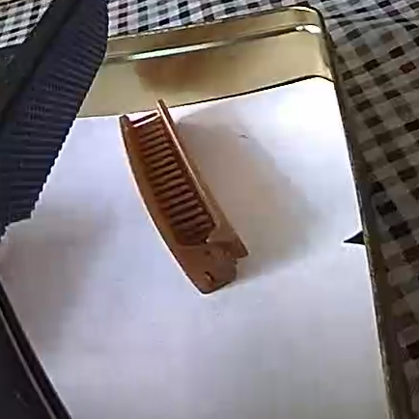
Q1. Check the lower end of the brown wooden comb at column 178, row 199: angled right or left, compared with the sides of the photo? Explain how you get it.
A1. Ends: lower column 226, row 285; upper column 135, row 110
Result: right

